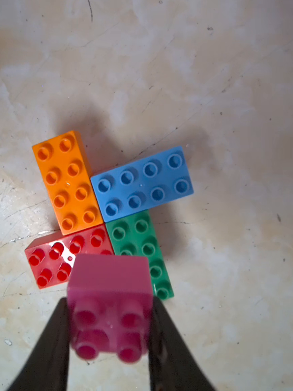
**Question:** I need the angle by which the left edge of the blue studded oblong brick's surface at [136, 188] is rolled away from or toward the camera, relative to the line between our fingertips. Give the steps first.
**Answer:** Normal (right, down, forward): x=0.09, y=0.17, z=-0.98
Line between the fingertips: x=0.98, y=0.00, z=0.19
Result: 6° away from the camera.

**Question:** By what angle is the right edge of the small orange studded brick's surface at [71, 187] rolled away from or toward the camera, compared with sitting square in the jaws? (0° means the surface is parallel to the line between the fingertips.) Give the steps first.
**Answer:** Normal (right, down, forward): x=0.08, y=0.19, z=-0.98
Line between the fingertips: x=0.98, y=0.00, z=0.19
Result: 6° toward the camera.

